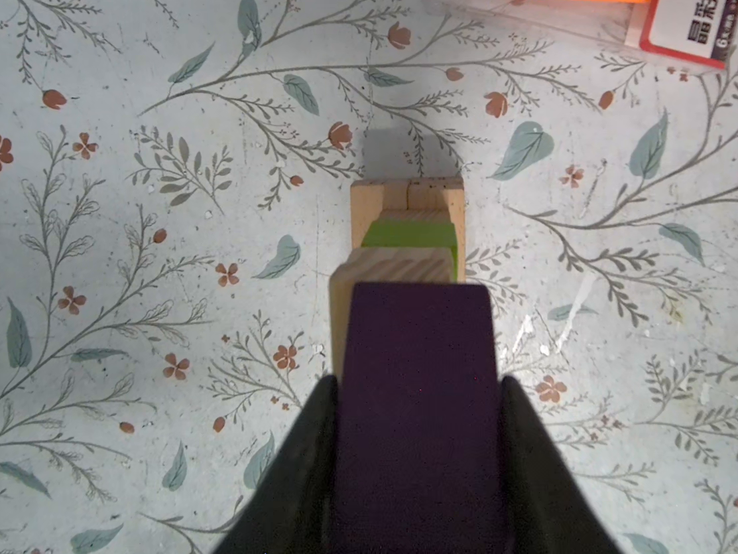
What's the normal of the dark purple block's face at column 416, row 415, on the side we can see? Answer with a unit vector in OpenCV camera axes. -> [-0.06, -0.42, -0.91]
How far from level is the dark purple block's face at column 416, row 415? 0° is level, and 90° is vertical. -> 45°
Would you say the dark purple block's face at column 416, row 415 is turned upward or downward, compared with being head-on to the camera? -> Upward
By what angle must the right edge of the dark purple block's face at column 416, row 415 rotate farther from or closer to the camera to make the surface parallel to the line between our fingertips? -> Turn it 2° closer to the camera
